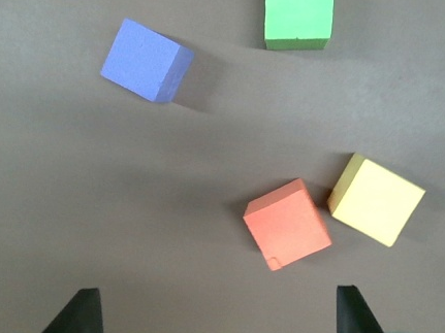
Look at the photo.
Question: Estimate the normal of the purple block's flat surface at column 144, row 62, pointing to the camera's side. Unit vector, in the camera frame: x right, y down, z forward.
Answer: [-0.16, 0.16, -0.97]

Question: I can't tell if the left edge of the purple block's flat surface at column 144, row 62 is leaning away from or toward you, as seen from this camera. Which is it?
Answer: Away from me

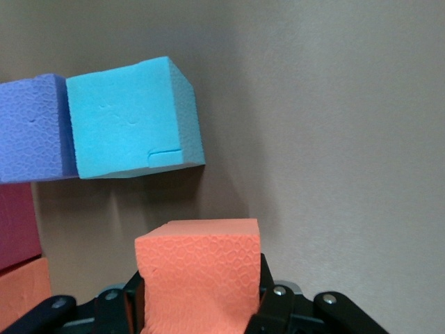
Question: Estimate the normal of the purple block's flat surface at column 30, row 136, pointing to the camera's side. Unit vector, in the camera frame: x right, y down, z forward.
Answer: [-0.12, -0.01, -0.99]

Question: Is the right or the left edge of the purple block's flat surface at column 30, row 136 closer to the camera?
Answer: The right edge

